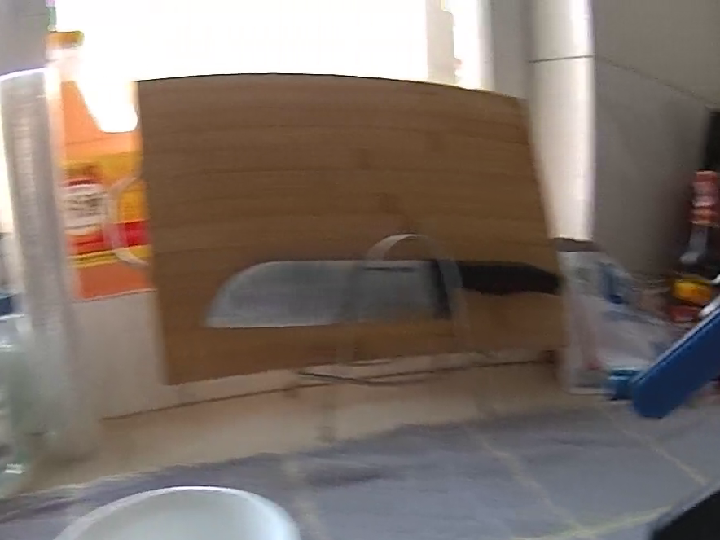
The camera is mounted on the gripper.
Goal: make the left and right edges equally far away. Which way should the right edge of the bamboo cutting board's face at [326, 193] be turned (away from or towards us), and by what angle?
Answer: Turn it towards us by 17 degrees.
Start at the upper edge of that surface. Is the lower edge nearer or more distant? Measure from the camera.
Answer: Nearer.
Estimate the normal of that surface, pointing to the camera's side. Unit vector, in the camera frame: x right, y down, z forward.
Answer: x=0.33, y=-0.23, z=-0.92
